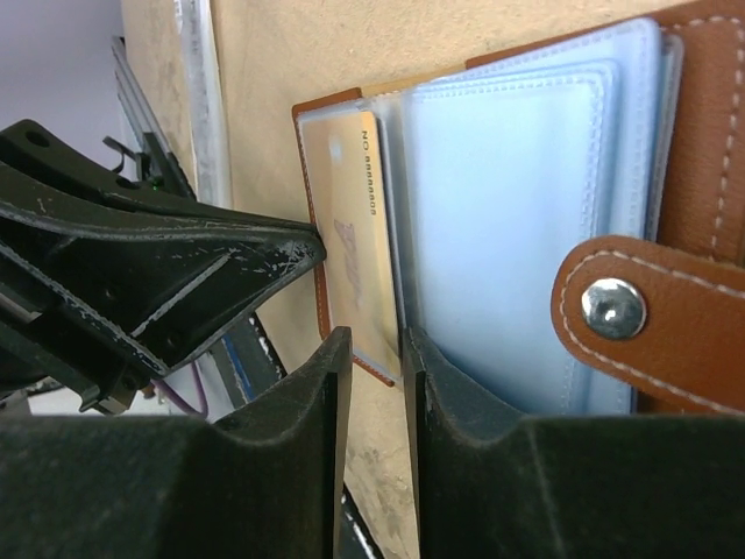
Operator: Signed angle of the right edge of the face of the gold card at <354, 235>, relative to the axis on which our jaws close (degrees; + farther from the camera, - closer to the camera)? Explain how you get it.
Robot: Normal (right, down, forward): x=-0.88, y=0.24, z=-0.41
Line between the fingertips: x=1.00, y=-0.01, z=-0.02
Result: -61
